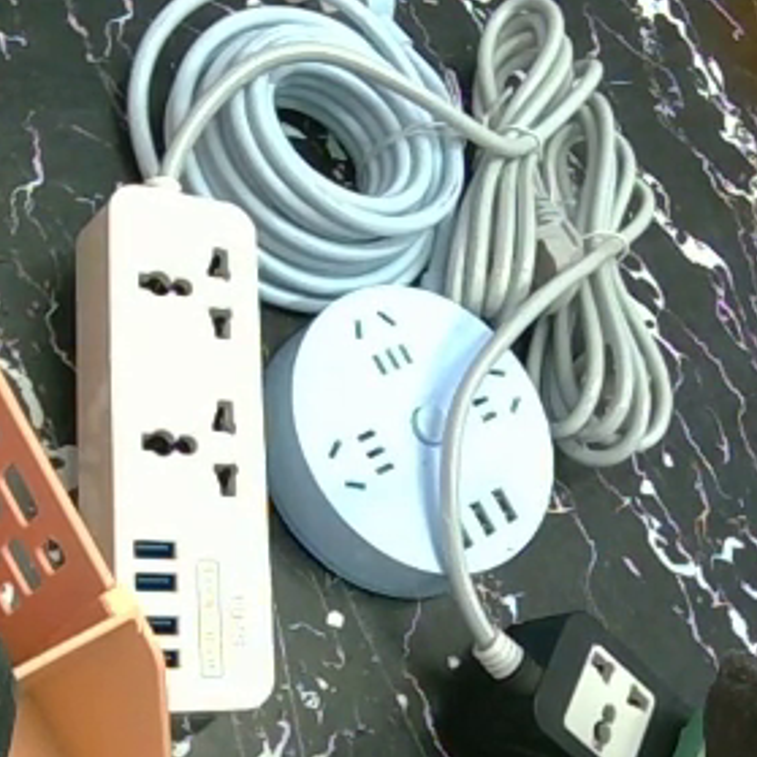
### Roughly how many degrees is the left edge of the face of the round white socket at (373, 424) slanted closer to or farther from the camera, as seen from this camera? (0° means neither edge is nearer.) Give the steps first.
Normal (right, down, forward): x=0.51, y=-0.39, z=-0.76
Result: closer to the camera by 33°

